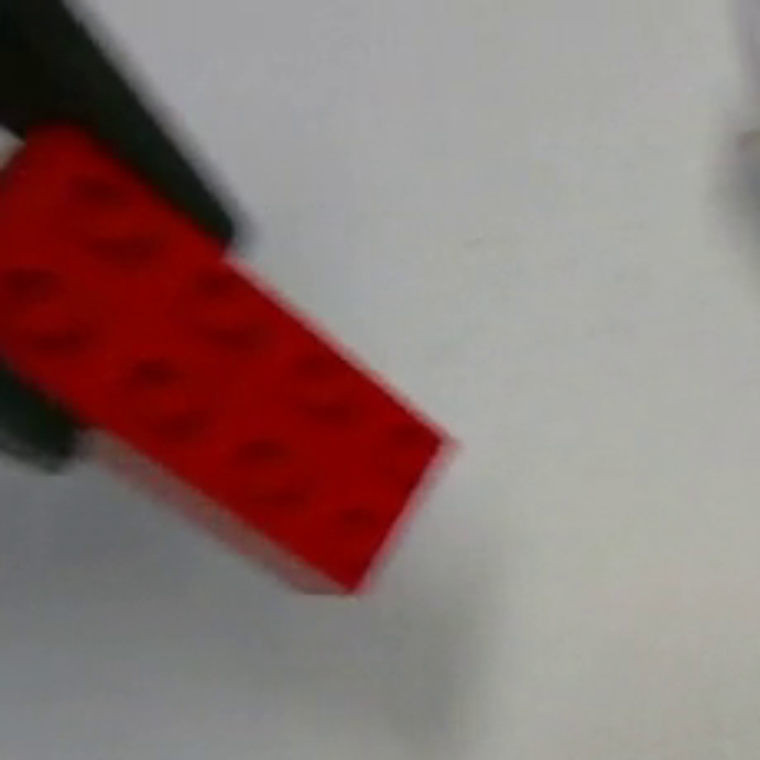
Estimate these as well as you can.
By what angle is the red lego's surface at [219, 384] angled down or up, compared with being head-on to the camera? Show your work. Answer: Normal (right, down, forward): [0.43, -0.09, -0.90]
Result: up by 5 deg
